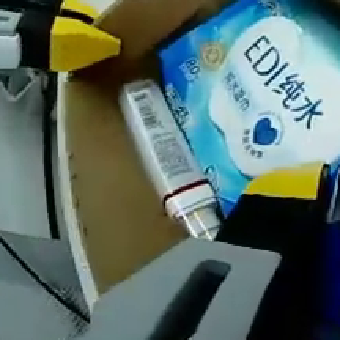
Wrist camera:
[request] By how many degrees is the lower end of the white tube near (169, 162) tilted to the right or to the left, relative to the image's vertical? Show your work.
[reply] Ends: lower (211, 238); upper (135, 82)
Result: 26° right
